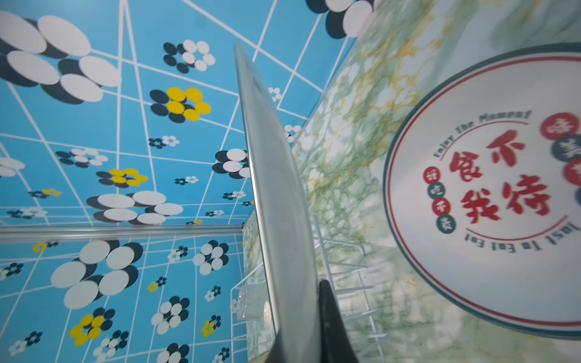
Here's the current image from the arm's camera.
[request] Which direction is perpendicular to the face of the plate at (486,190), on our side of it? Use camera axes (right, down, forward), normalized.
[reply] x=-0.90, y=-0.08, z=-0.43
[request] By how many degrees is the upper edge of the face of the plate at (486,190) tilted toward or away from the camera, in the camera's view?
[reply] Away by 3°
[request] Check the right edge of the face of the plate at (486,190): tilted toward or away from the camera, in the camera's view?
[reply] Toward
